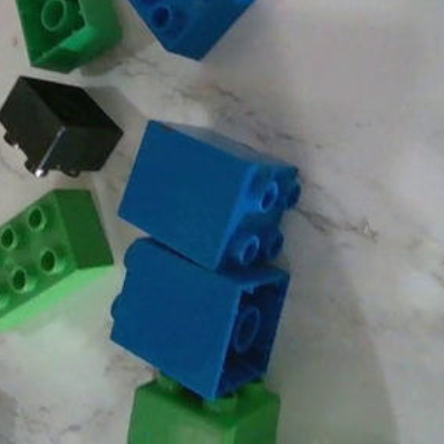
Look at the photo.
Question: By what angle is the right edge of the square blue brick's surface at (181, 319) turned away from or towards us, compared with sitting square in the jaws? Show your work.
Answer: Normal (right, down, forward): x=-0.53, y=0.03, z=-0.85
Line between the fingertips: x=1.00, y=0.00, z=0.00
Result: Towards by 32 degrees

